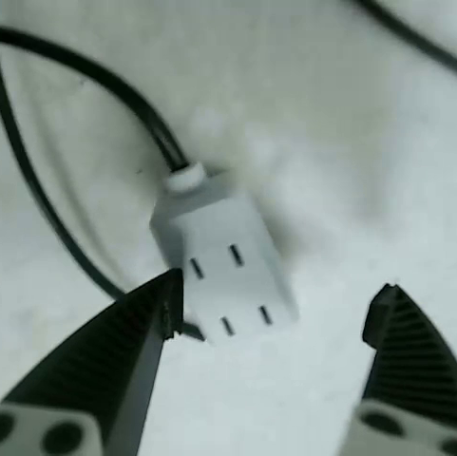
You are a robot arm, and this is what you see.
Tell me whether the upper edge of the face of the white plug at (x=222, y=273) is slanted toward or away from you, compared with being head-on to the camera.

toward me

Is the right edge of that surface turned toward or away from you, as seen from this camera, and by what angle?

toward me by 1 degree

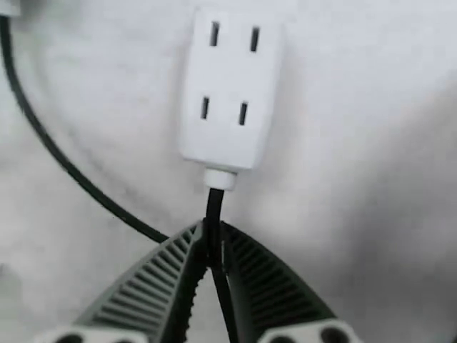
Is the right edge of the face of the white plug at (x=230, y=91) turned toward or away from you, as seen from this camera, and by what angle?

toward me by 6 degrees

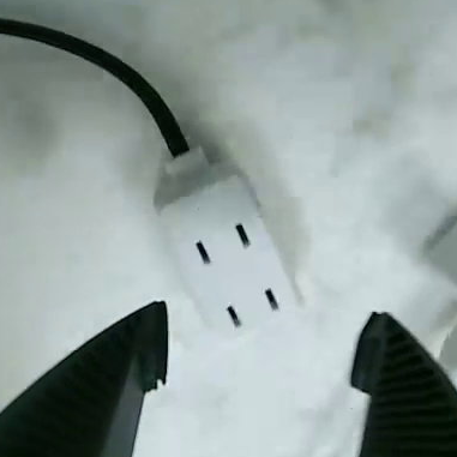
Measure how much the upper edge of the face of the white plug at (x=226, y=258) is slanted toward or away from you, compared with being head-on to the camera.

toward me by 25 degrees

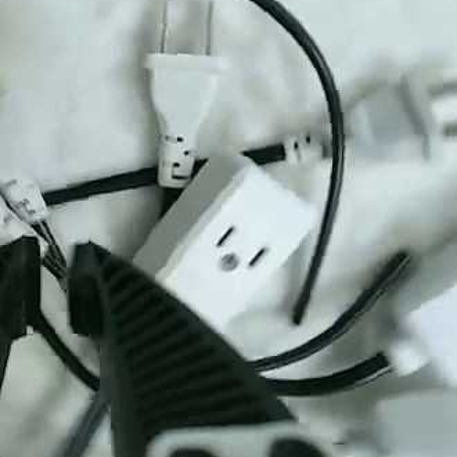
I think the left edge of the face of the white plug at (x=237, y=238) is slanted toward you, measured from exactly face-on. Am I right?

yes

